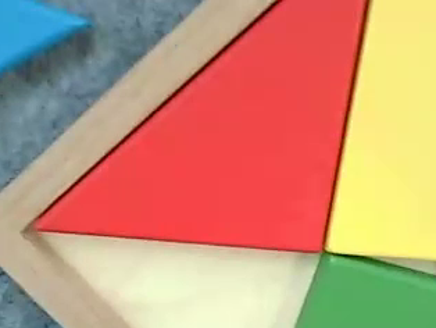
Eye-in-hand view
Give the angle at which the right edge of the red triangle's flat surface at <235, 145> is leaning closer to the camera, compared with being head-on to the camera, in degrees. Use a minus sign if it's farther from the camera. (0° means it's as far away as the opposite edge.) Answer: -2
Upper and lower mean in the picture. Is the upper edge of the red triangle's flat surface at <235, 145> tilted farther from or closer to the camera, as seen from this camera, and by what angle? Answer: closer to the camera by 7 deg
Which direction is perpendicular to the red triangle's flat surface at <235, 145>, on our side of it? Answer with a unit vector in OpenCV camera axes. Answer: (0.02, 0.15, -0.99)
